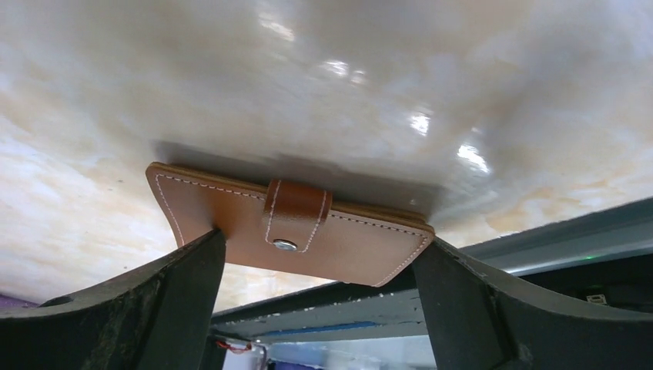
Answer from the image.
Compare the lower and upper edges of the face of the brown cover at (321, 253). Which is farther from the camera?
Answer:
lower
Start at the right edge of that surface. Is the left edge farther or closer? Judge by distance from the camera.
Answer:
farther
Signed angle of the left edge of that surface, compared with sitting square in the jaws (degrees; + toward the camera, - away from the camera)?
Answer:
-7
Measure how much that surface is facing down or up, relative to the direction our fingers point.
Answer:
down by 4°
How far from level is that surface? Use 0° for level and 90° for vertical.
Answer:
5°
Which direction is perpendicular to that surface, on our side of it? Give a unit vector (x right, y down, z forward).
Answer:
x=-0.12, y=0.79, z=-0.60
